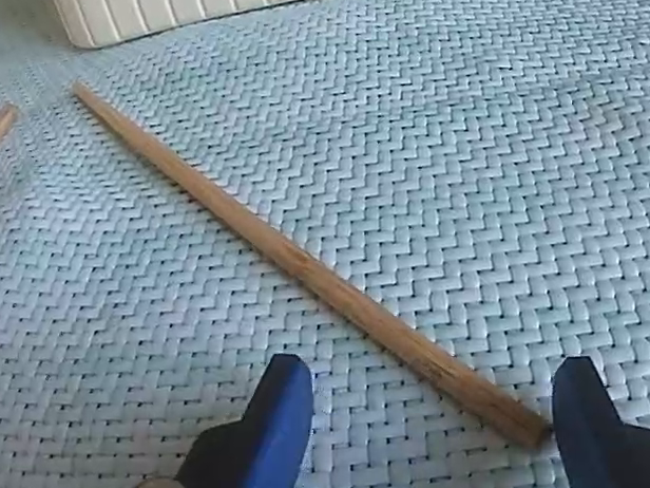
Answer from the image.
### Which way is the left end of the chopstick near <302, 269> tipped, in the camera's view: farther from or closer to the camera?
farther from the camera

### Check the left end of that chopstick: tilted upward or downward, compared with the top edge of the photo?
upward

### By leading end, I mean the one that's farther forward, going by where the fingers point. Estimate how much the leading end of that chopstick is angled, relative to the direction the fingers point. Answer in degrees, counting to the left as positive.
50

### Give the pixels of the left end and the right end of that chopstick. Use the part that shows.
<74, 84> and <543, 439>

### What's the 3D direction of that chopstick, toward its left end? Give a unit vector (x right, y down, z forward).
x=-0.65, y=-0.45, z=0.61

